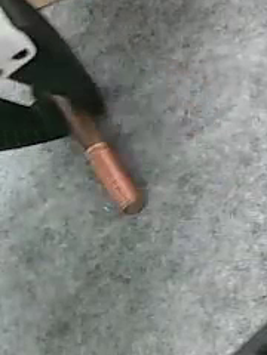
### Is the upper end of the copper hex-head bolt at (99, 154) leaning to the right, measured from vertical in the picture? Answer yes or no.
No.

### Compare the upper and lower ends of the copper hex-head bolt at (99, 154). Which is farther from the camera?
Upper.

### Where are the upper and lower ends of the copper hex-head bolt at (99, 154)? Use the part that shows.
(60, 92) and (136, 212)

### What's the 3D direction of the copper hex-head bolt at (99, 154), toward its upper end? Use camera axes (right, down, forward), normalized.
[-0.46, -0.78, 0.42]

